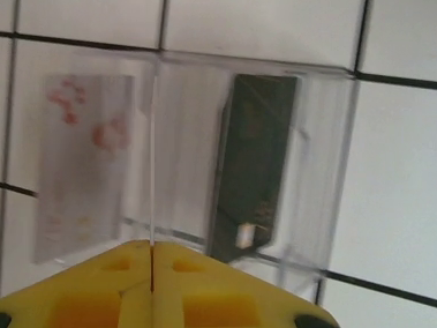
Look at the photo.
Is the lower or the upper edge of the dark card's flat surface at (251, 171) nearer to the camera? the upper edge
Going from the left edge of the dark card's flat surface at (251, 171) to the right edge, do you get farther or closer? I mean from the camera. farther
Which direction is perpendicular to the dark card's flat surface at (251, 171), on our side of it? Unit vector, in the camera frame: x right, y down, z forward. [0.79, 0.27, -0.55]
